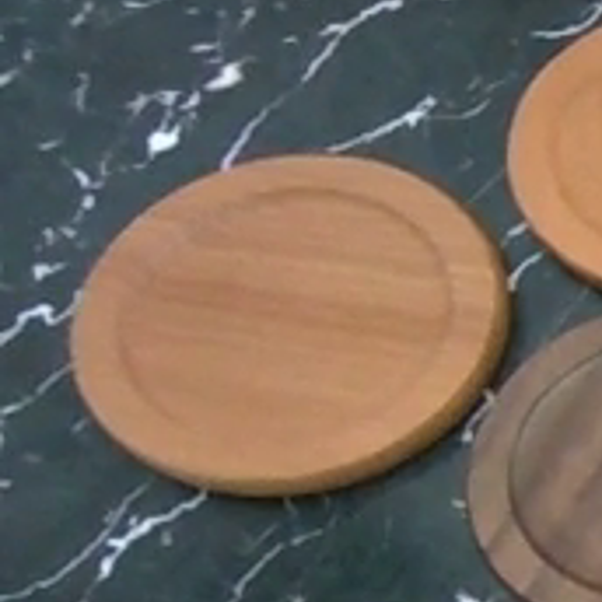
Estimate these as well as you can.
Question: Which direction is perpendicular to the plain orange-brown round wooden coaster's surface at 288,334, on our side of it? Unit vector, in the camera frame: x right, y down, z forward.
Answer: x=-0.43, y=-0.52, z=-0.73

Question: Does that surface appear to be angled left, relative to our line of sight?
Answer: Yes

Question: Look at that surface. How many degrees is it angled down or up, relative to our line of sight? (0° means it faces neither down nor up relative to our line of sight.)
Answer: 35° up

